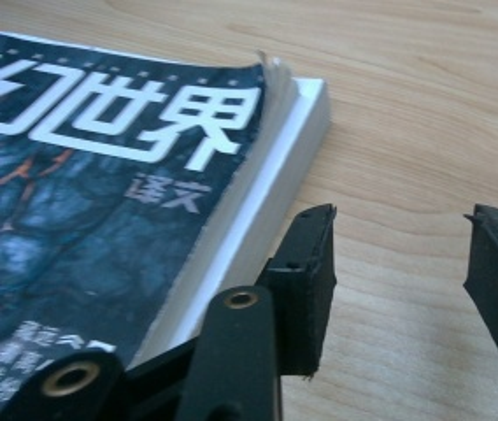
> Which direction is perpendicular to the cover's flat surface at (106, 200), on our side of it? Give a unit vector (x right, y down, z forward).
[-0.30, -0.55, -0.78]
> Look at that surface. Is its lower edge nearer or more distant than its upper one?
nearer
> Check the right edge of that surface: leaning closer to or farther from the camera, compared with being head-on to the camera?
closer to the camera
